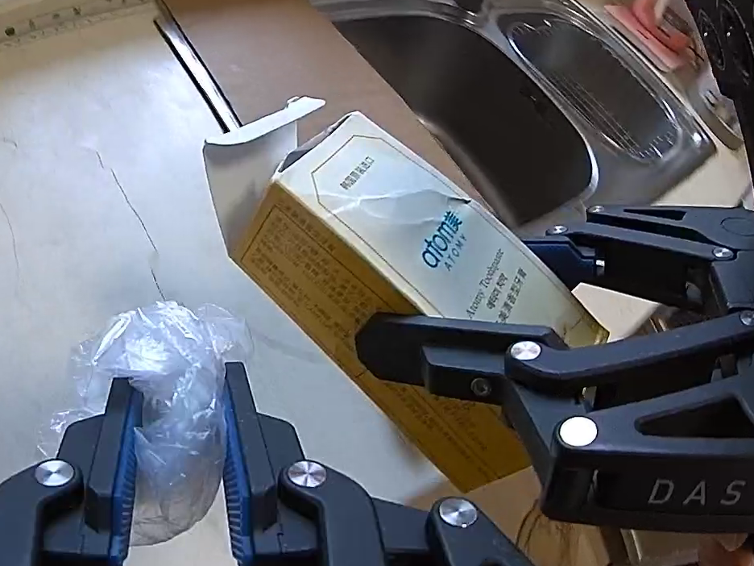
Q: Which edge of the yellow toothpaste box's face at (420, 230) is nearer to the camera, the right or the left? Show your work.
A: Normal (right, down, forward): [0.44, -0.43, -0.79]
Result: left
